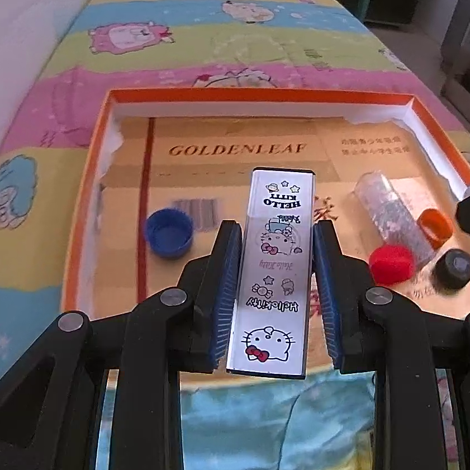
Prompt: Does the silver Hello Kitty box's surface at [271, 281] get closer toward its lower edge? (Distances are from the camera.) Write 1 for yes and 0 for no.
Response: 1

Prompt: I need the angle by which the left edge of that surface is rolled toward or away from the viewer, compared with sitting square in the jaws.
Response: away from the viewer by 1°

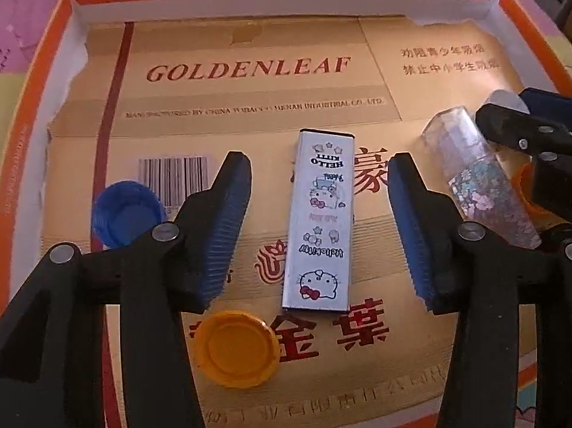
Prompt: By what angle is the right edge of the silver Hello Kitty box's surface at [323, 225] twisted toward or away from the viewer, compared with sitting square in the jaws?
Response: away from the viewer by 9°

